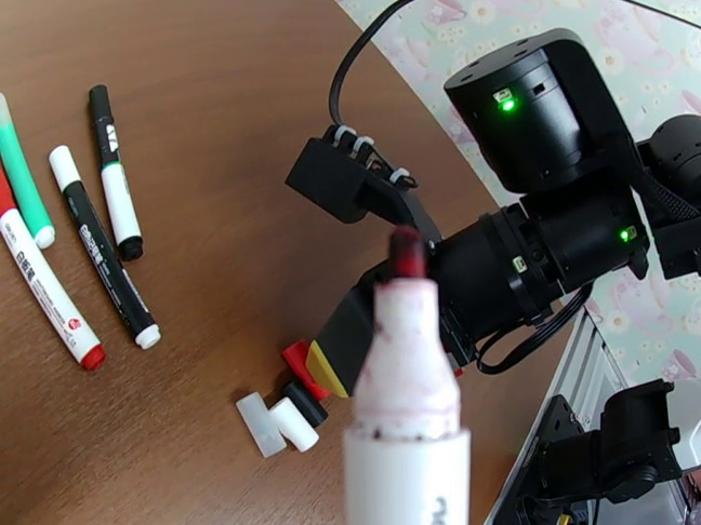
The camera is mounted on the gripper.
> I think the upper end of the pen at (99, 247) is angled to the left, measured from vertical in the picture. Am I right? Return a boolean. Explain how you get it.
Ends: upper (57, 147); lower (153, 345)
Result: true
